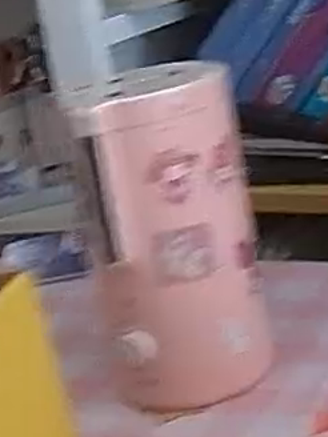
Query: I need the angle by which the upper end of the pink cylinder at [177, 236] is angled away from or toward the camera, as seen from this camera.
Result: 18° toward the camera
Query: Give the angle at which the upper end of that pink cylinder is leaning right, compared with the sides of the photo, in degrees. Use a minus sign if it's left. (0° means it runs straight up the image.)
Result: -9
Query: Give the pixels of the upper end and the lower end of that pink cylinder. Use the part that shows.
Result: [152, 66] and [205, 407]
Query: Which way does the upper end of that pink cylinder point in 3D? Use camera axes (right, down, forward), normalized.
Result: [-0.16, -0.95, -0.28]
